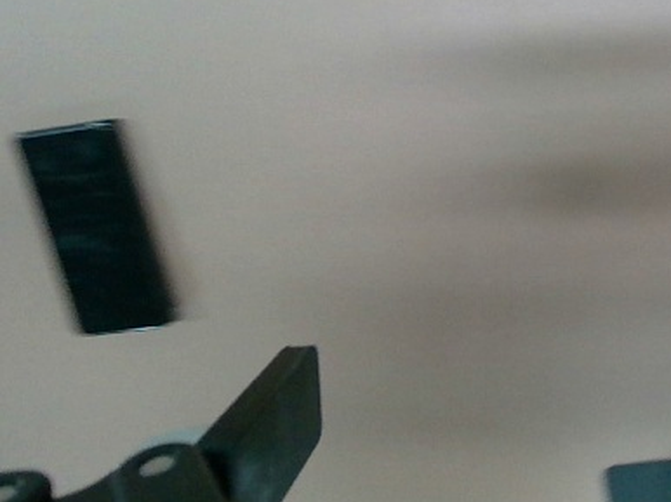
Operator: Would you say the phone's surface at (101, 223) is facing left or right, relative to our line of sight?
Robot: Left.
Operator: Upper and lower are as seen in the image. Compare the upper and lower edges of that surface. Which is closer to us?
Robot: The upper edge.
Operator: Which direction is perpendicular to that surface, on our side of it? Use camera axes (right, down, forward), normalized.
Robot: (-0.35, 0.41, -0.84)
